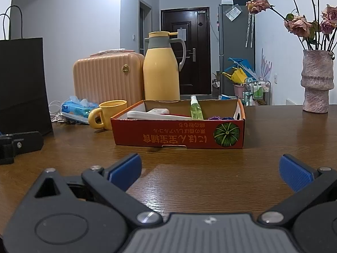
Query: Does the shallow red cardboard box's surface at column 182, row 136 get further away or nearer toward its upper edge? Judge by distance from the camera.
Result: nearer
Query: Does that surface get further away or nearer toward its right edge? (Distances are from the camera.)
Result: nearer
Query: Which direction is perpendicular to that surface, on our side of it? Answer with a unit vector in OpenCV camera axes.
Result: [-0.26, 0.37, -0.89]
